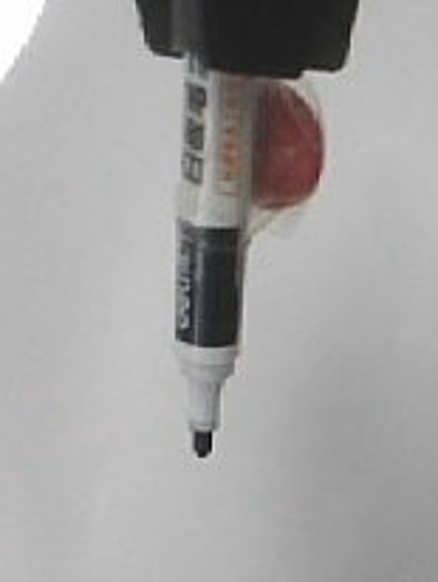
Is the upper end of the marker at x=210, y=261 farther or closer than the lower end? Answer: closer
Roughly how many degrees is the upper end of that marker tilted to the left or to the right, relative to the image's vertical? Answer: 3 deg to the right
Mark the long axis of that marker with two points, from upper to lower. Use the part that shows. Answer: x=219, y=60 and x=200, y=456
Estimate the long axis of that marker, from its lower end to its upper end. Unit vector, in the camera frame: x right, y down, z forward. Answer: [0.05, -0.90, -0.44]
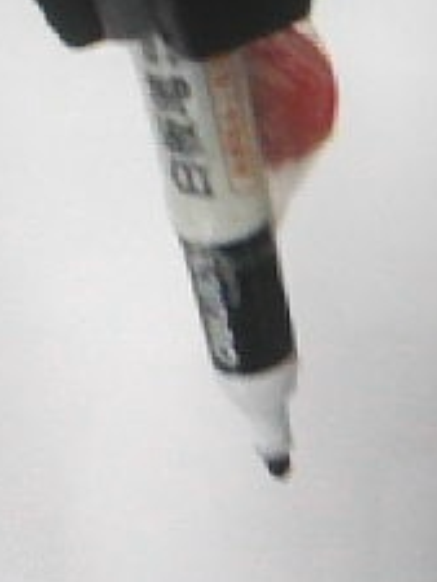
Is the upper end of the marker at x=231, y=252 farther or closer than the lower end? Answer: closer
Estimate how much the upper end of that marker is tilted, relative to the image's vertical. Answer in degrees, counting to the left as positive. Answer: 12
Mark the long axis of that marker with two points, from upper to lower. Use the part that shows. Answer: x=184, y=30 and x=278, y=479
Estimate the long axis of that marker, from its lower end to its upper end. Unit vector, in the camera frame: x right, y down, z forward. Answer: [-0.17, -0.75, -0.64]
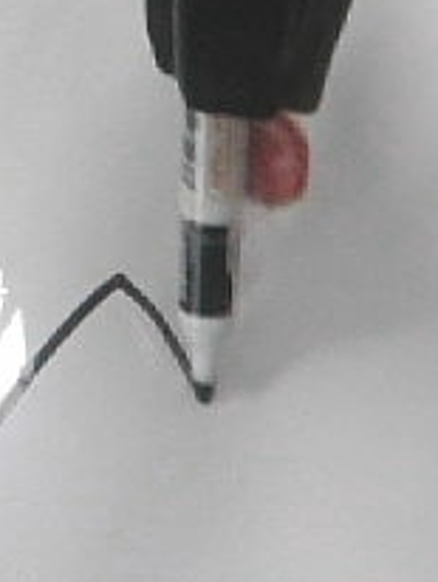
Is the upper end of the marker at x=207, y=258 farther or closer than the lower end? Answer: closer
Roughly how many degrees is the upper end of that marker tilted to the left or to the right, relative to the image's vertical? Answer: 3 deg to the right
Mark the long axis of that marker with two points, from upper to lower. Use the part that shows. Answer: x=215, y=114 and x=199, y=402
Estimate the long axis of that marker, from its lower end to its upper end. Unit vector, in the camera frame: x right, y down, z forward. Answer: [0.05, -0.79, -0.61]
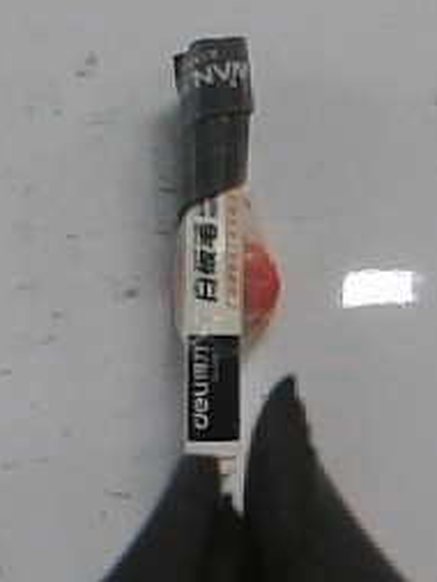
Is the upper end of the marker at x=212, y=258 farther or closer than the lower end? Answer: farther
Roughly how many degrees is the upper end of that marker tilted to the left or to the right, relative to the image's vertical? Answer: 0 deg
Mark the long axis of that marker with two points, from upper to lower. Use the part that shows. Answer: x=214, y=37 and x=211, y=477
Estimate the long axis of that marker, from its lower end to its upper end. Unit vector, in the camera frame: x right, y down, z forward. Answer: [0.01, -0.99, 0.13]
